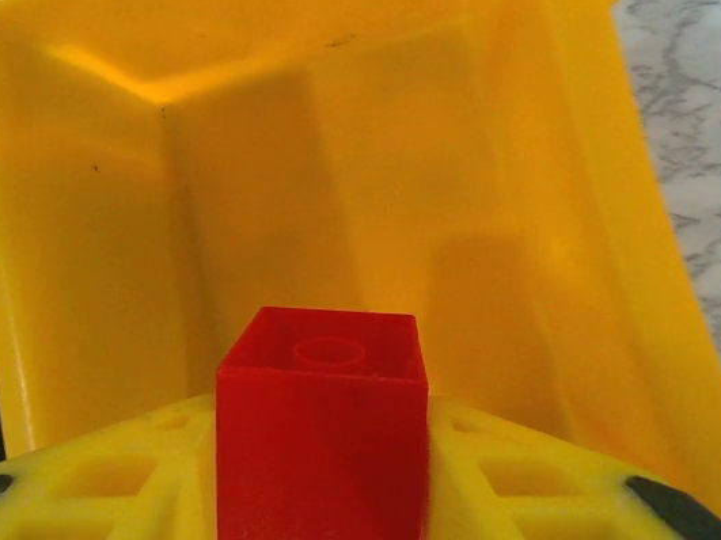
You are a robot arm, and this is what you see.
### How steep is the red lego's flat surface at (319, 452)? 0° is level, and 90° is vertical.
13°

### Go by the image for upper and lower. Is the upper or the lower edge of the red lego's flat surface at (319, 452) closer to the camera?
The upper edge

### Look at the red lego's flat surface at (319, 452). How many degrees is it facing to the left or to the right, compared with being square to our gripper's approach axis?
To the left by 2°

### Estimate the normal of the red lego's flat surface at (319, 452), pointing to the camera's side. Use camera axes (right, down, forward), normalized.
(0.03, 0.17, -0.98)

